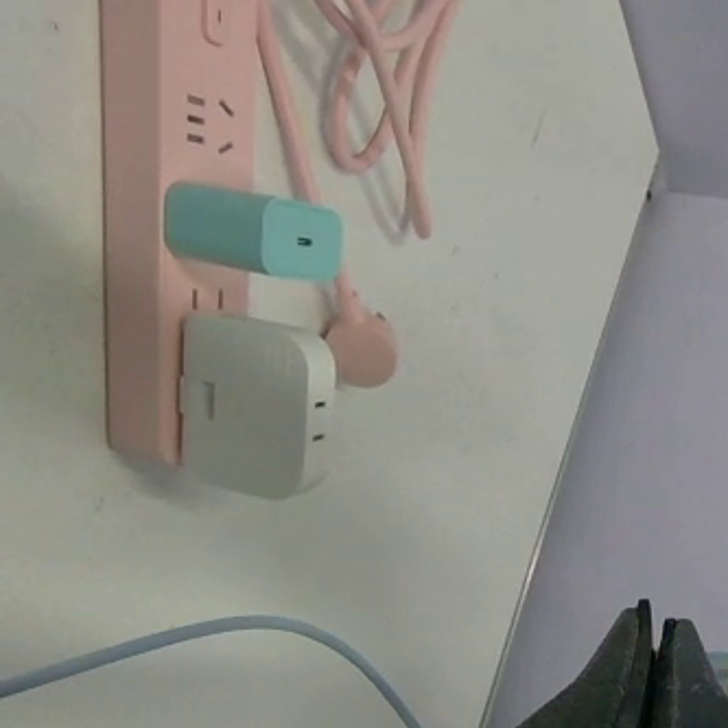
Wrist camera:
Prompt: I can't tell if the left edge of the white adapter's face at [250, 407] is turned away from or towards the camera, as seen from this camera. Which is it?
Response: Away.

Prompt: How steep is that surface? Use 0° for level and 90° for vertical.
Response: 89 degrees.

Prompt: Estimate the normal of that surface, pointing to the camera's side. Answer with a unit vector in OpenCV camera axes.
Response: x=-0.55, y=0.04, z=-0.84

